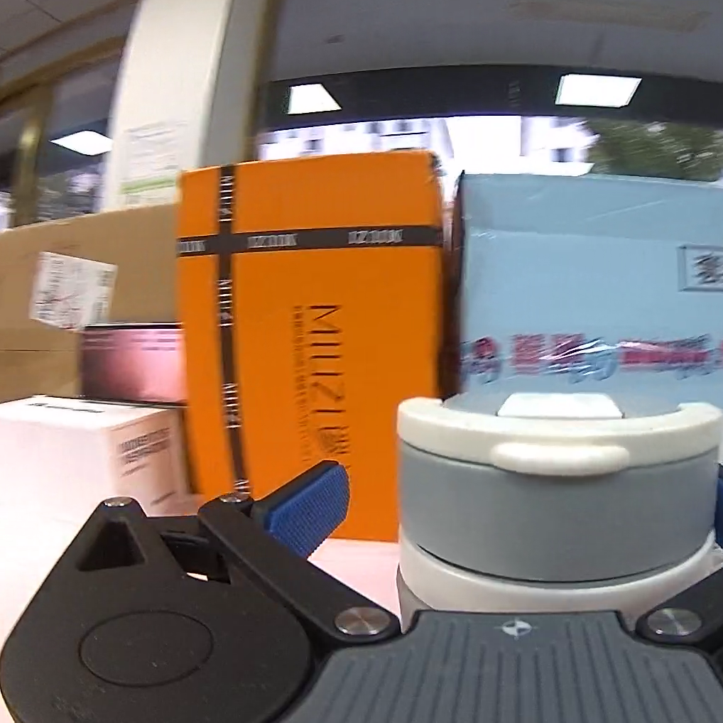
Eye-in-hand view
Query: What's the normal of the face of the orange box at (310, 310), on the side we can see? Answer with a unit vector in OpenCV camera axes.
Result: [-0.21, 0.16, -0.96]
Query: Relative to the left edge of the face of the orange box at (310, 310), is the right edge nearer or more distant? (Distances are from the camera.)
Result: nearer
